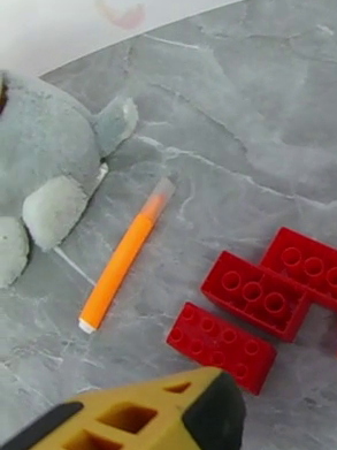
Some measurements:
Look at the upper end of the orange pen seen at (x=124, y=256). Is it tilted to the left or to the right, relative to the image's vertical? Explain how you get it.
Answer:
Ends: upper (x=171, y=181); lower (x=84, y=331)
Result: Right
